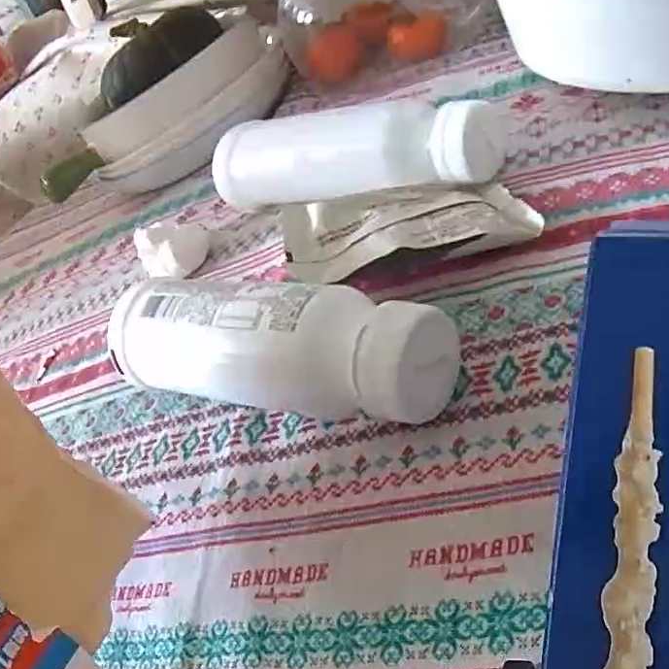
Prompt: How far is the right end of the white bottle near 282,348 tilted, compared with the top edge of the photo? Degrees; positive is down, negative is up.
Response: 7

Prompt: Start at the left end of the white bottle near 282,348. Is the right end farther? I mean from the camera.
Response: No

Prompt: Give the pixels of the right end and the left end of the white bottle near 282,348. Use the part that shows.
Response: 458,373 and 108,328

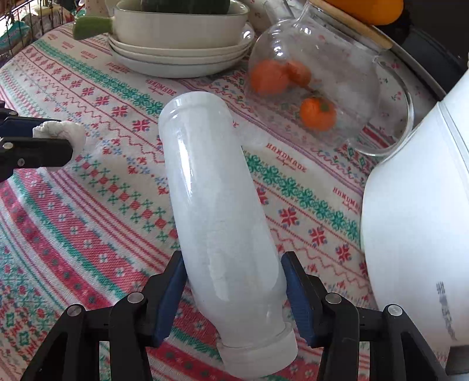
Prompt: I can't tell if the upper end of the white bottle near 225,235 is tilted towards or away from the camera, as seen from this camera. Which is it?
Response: Away

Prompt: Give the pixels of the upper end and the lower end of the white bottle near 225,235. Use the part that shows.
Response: 185,93 and 272,373

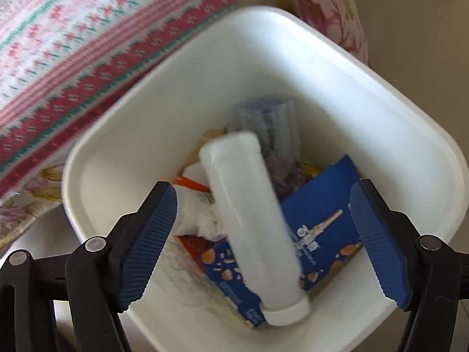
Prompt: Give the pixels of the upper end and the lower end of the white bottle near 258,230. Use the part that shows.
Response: 224,135 and 295,323

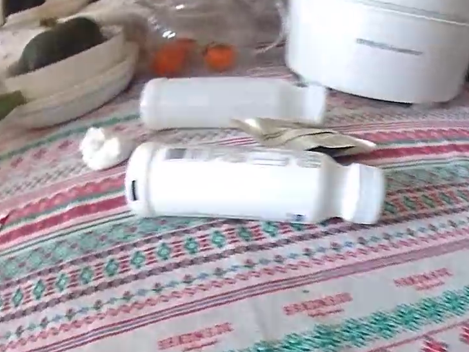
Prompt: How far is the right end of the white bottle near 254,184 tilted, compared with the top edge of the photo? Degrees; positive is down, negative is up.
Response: 5

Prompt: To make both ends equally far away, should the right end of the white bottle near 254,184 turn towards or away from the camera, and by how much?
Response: Turn it 4 deg away from the camera

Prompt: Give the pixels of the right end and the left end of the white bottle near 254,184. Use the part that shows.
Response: 383,200 and 125,179

